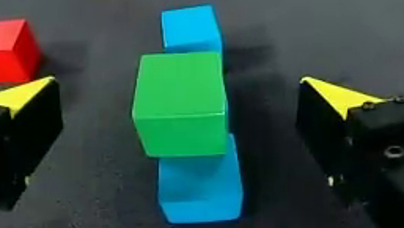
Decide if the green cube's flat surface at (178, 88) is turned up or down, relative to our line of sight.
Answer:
up
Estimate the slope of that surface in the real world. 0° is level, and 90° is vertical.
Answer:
2°
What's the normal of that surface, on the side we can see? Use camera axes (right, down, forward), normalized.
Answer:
(-0.06, -0.58, -0.81)
